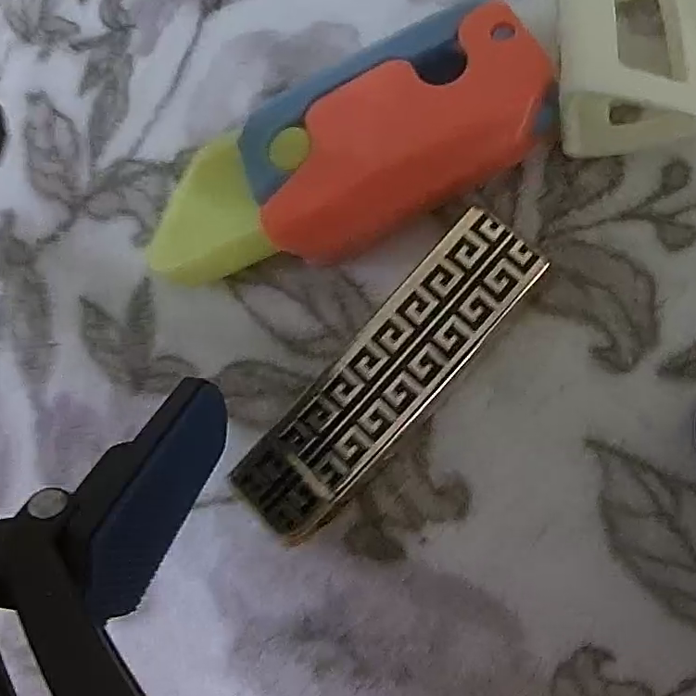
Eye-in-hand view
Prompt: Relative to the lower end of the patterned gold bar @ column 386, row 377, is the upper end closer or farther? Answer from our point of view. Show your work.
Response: Ends: upper column 505, row 225; lower column 265, row 525
Axis, lower to upper (right, down, forward): x=0.62, y=-0.78, z=-0.14
Result: closer

